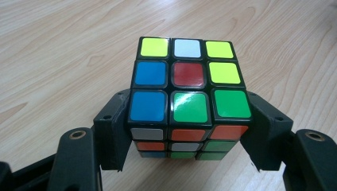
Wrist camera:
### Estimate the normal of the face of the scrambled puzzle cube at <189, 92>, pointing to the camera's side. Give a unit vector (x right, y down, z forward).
x=0.02, y=-0.50, z=-0.87

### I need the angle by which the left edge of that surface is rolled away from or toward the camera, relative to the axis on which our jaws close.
Toward by 1°.

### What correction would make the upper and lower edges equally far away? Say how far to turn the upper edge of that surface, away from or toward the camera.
Turn it toward the camera by 31°.

